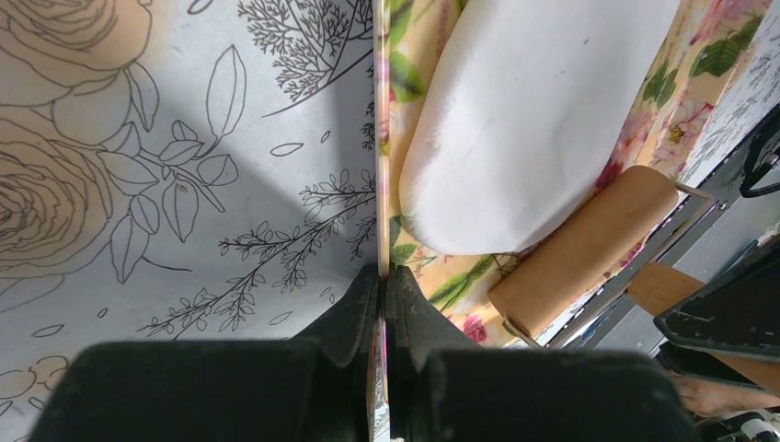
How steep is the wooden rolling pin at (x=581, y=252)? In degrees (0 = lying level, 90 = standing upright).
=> 3 deg
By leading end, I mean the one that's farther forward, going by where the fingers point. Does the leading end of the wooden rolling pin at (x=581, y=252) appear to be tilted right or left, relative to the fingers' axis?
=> right
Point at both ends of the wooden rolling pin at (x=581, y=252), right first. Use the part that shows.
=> (x=665, y=176) and (x=506, y=319)
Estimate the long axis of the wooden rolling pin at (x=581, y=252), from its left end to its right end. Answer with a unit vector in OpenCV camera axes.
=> x=0.74, y=-0.67, z=0.00
